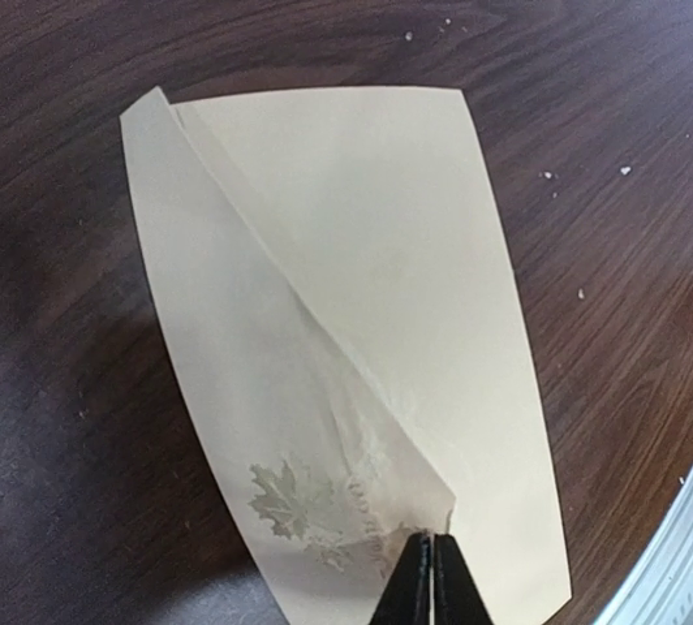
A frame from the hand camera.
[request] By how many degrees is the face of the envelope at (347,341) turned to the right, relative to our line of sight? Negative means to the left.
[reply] 22
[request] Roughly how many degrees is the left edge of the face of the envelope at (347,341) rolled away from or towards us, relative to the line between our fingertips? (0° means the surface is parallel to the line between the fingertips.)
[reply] 33 degrees towards us
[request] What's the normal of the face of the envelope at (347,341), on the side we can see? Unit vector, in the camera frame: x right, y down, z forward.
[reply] x=0.37, y=-0.05, z=-0.93
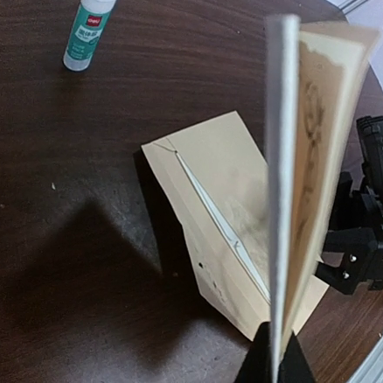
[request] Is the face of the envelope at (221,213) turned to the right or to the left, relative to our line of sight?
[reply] to the right
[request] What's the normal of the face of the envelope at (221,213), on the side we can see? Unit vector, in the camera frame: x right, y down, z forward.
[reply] x=0.47, y=-0.28, z=-0.83
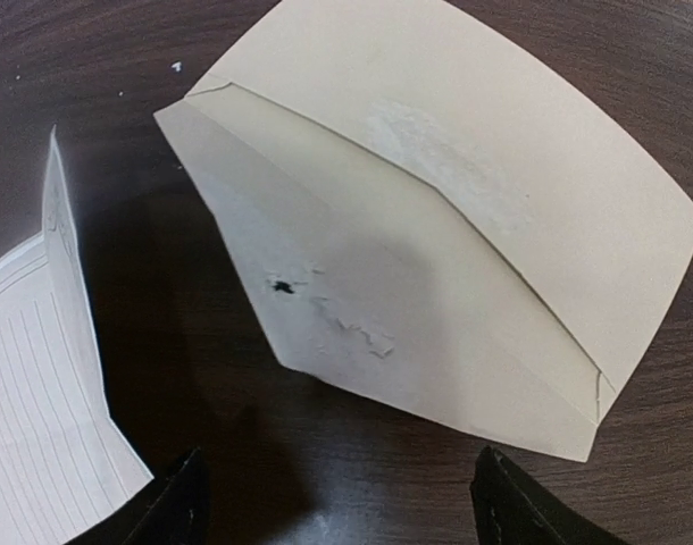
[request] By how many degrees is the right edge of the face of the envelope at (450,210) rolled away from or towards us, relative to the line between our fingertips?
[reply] 5 degrees towards us
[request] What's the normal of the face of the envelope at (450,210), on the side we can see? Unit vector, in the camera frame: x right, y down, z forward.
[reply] x=-0.07, y=-0.08, z=-0.99
